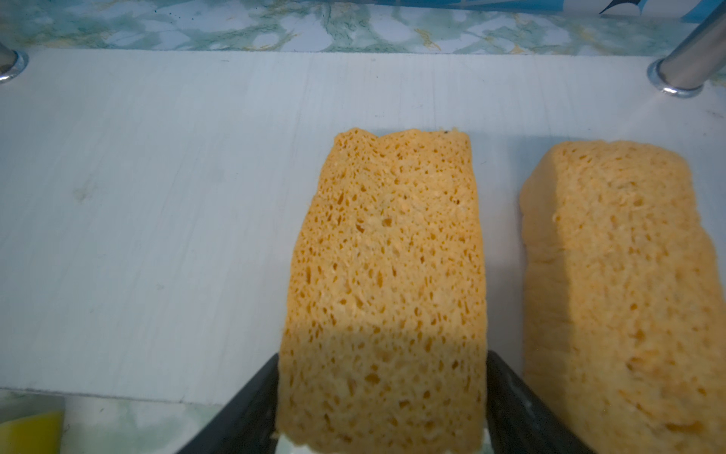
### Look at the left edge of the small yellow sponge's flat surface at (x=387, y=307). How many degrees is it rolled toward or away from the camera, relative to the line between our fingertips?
1 degree away

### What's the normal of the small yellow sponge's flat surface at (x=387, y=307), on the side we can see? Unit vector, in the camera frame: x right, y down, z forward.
x=-0.09, y=-0.35, z=-0.93

